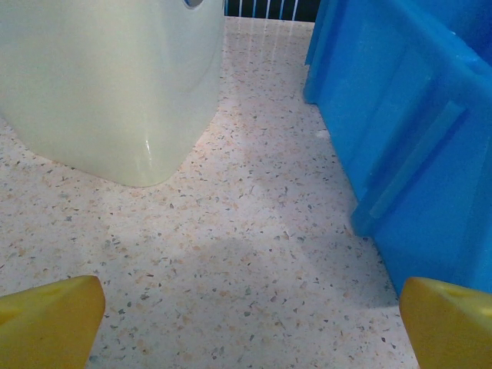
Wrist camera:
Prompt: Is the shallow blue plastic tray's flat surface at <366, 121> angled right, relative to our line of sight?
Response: nope

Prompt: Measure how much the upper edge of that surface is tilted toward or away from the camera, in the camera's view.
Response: 4 deg toward

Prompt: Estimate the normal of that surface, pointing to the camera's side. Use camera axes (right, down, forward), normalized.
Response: x=-0.99, y=0.08, z=-0.06

